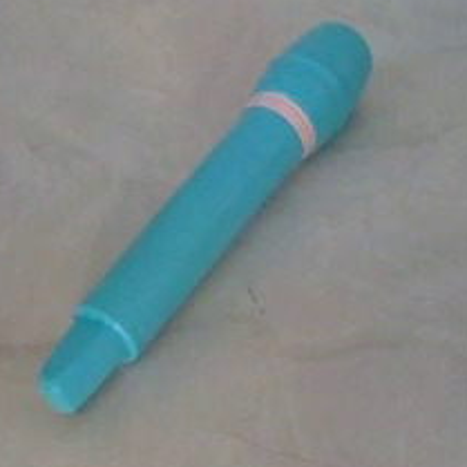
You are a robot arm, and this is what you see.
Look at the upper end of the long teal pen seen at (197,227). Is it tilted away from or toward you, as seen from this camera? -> away from me
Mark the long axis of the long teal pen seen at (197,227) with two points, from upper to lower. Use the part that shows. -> (361,35) and (48,404)
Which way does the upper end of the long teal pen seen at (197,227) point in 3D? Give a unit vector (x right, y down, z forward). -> (0.54, -0.65, 0.53)
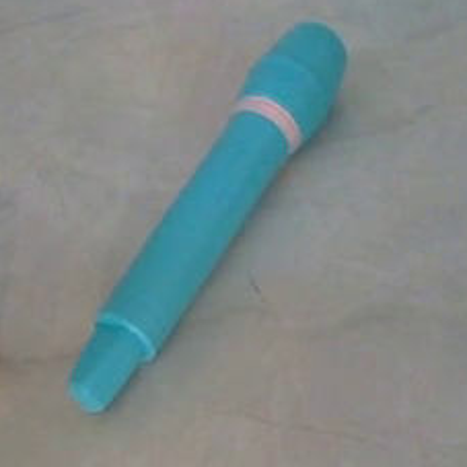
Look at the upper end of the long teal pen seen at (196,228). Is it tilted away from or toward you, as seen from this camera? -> away from me
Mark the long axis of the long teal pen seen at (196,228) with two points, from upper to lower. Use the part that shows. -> (330,29) and (79,405)
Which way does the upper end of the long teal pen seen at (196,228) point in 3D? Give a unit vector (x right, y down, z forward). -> (0.47, -0.70, 0.54)
